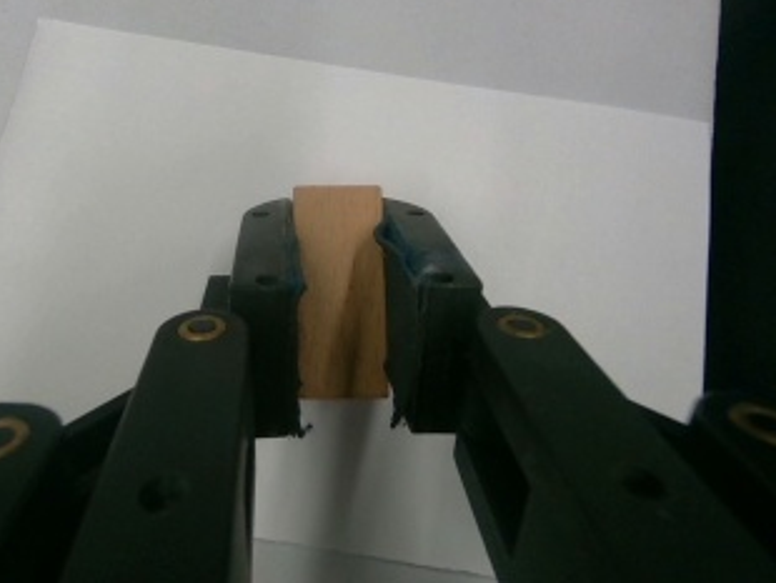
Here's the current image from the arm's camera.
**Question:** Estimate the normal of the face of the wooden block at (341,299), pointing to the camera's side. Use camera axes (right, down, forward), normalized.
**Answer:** [0.16, -0.03, -0.99]

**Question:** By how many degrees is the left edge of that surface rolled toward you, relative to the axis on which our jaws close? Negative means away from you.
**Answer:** 1

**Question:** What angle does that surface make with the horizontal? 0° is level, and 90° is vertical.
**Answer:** 6°

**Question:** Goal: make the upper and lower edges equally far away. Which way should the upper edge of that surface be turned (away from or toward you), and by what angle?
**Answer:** turn it toward me by 1°

